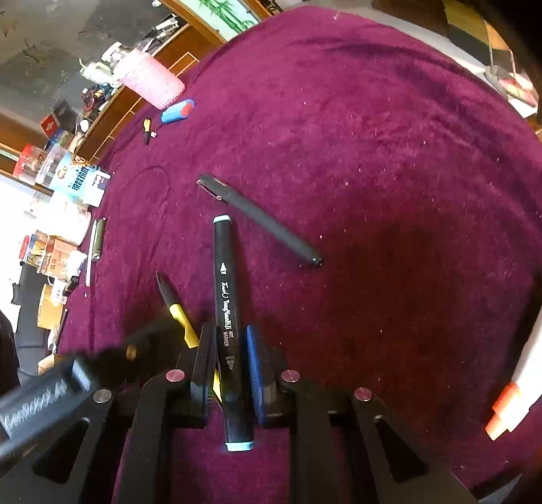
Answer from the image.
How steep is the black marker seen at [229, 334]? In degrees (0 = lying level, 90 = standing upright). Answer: 4 degrees
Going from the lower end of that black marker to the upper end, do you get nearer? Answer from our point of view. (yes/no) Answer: No
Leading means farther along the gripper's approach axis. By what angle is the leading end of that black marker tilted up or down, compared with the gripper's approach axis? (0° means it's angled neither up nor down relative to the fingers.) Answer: Up by 45 degrees
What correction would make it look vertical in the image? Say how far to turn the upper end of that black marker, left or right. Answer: Turn it right by 4 degrees
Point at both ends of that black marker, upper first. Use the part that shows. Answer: [220, 215] and [238, 451]
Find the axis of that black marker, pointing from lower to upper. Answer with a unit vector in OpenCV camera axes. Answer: (-0.16, -0.83, 0.54)
